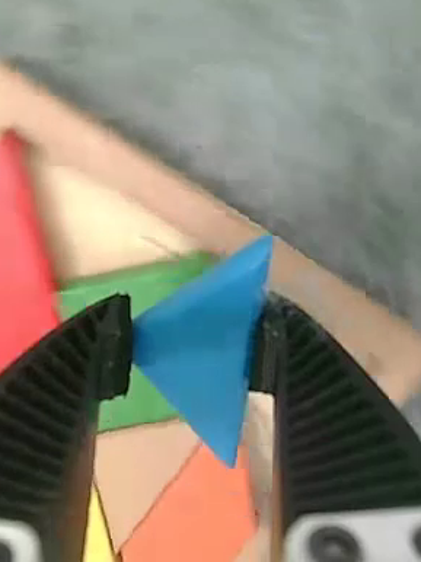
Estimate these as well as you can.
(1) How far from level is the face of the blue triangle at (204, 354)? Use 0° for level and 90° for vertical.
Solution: 17°
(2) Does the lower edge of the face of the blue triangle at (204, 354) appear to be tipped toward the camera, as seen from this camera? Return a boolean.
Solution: False
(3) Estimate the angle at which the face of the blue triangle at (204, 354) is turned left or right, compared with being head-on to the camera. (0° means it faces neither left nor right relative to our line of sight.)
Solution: Left by 12°
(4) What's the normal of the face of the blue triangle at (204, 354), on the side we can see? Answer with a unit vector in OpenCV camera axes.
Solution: [-0.16, 0.48, -0.86]
